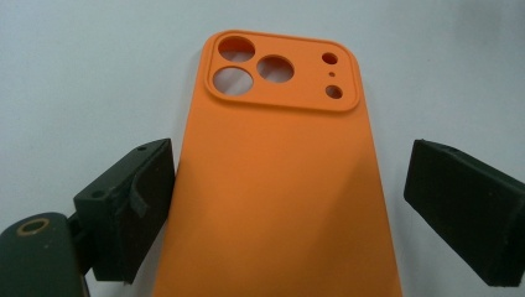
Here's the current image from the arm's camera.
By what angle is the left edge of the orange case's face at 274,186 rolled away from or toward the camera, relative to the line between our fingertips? toward the camera by 4 deg
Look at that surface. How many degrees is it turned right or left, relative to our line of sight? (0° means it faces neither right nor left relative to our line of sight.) right by 7 deg
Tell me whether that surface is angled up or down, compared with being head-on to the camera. up
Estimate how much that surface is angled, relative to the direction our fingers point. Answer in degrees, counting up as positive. 44
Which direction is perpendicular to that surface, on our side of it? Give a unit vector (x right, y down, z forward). (0.08, -0.43, -0.90)
